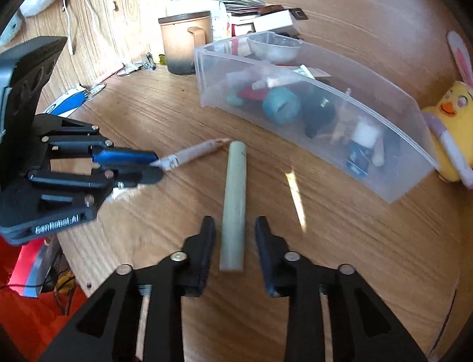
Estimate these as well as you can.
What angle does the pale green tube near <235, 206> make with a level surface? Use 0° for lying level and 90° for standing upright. 4 degrees
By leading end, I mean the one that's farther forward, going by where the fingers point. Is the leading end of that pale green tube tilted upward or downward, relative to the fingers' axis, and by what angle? upward by 45 degrees
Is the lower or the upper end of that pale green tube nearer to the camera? the lower end
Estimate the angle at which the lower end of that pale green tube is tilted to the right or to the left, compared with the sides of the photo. to the left by 2 degrees
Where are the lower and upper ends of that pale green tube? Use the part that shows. <232, 271> and <237, 141>
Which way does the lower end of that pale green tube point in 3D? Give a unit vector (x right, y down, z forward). (-0.03, 0.87, -0.49)
